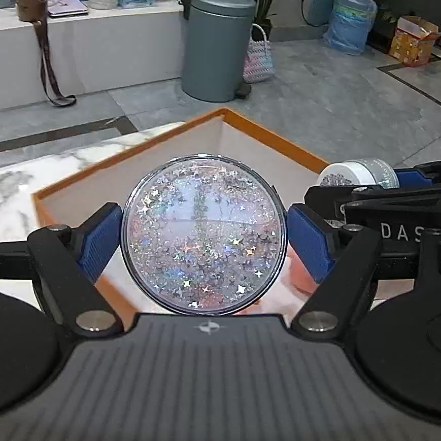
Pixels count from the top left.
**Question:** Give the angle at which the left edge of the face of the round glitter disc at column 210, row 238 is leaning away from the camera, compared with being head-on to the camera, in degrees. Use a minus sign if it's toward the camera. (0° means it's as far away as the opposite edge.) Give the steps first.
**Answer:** Normal (right, down, forward): x=0.07, y=-0.20, z=-0.98
Result: -3

